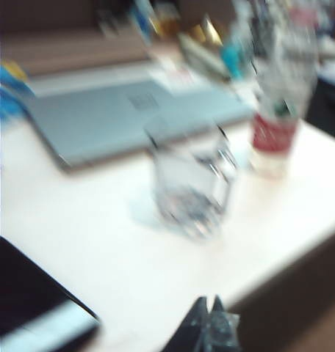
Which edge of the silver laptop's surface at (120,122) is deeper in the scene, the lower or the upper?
The upper edge
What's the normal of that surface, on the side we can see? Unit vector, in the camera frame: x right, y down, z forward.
(-0.01, -0.79, -0.61)
